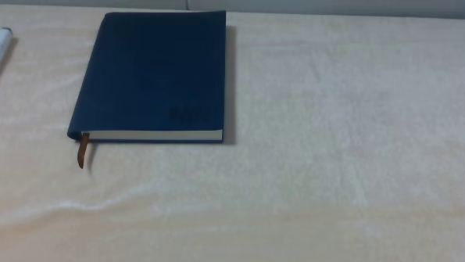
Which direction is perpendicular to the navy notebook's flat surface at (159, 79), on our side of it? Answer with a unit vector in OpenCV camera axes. (-0.01, -0.71, -0.70)
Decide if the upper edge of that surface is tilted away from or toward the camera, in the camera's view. Away
